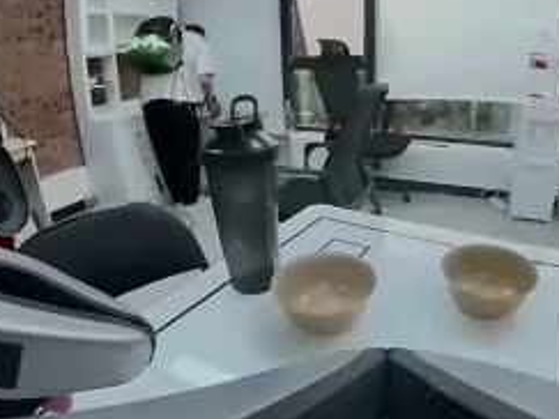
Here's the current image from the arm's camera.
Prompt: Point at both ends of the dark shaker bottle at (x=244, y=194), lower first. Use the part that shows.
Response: (x=257, y=294) and (x=236, y=95)

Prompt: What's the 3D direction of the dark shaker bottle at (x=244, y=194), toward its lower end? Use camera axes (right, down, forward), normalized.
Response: (0.08, 0.93, 0.36)

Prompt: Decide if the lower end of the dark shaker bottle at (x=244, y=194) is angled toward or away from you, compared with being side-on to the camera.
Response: away from me

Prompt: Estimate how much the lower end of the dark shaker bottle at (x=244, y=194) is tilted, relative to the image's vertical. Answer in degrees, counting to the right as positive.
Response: 6

